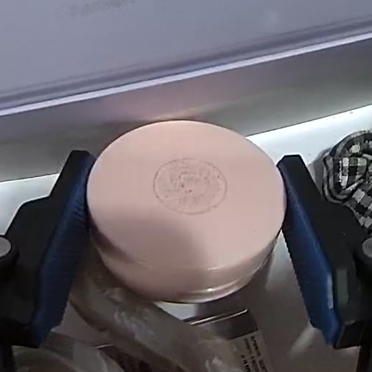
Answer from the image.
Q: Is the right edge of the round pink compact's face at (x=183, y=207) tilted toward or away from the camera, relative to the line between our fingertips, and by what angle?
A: 1° away
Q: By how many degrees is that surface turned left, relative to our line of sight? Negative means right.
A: -2
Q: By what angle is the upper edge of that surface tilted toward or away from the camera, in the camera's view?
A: 19° away
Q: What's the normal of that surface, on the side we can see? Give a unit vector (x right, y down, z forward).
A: x=0.04, y=-0.38, z=-0.92
